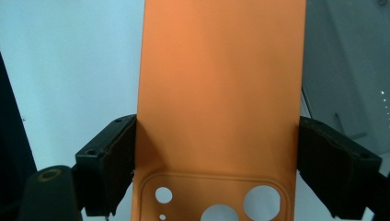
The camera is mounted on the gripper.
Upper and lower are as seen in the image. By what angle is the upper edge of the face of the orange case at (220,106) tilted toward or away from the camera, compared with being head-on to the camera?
away from the camera by 2°
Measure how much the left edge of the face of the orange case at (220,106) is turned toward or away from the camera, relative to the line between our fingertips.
away from the camera by 1°
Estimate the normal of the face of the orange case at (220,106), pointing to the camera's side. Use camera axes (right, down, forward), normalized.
x=-0.01, y=-0.01, z=-1.00
